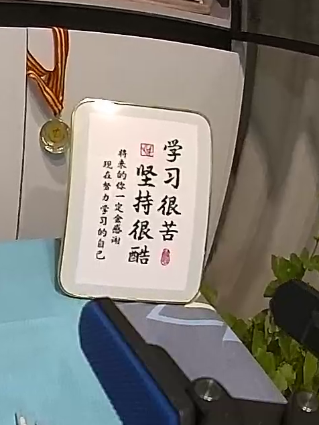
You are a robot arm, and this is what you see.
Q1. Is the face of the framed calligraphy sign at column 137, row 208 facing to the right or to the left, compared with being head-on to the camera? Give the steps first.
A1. Normal (right, down, forward): (0.31, 0.00, -0.95)
Result: right

